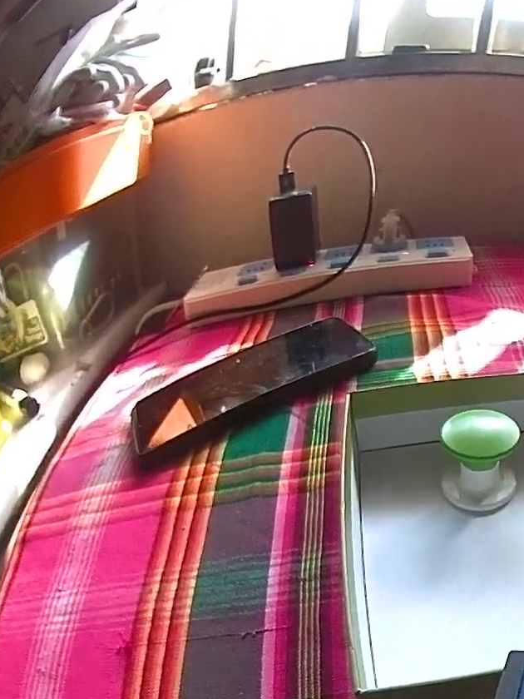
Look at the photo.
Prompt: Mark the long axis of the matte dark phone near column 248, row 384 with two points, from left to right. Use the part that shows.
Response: column 131, row 448 and column 371, row 332

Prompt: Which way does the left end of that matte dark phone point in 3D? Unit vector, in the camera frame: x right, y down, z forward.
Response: [-0.92, 0.34, -0.21]

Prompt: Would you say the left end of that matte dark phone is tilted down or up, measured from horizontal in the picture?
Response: down

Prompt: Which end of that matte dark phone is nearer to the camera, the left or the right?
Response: left

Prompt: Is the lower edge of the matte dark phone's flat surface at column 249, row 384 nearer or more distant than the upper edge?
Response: nearer

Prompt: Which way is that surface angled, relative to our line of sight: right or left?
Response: left

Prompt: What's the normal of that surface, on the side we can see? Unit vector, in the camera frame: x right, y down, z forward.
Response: [-0.23, -0.88, -0.41]

